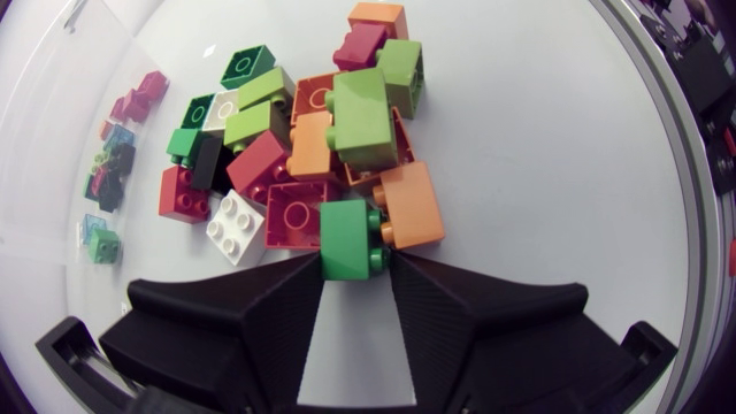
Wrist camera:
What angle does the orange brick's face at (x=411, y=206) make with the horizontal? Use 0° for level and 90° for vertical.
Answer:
2 degrees.
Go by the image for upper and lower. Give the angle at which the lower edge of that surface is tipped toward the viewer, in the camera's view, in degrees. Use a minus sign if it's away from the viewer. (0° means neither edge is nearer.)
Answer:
14
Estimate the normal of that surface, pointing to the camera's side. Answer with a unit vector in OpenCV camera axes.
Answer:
[-0.20, -0.24, -0.95]
